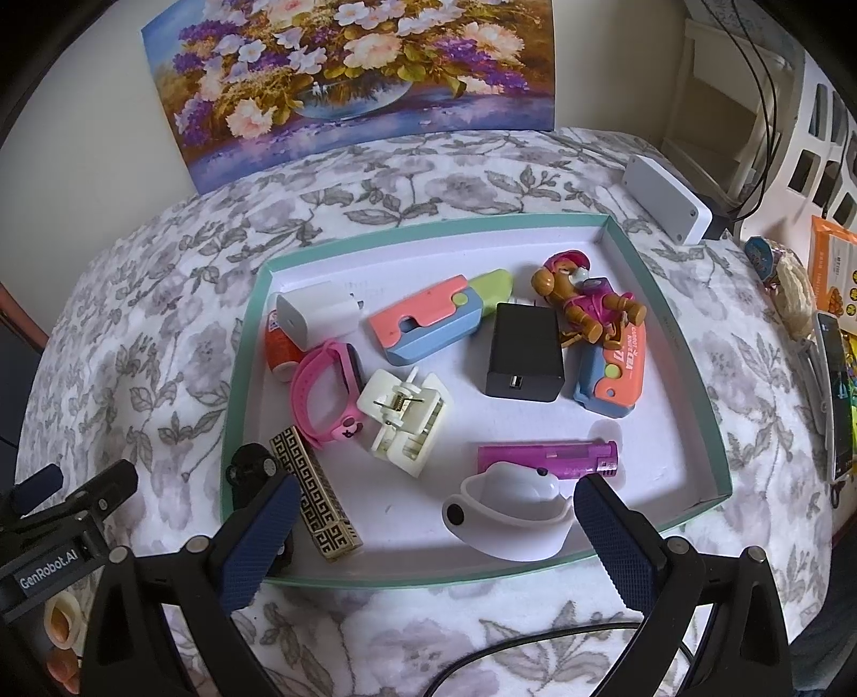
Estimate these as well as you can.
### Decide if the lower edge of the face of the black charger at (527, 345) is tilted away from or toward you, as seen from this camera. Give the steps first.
Normal (right, down, forward): [-0.11, -0.57, -0.81]
Result: toward me

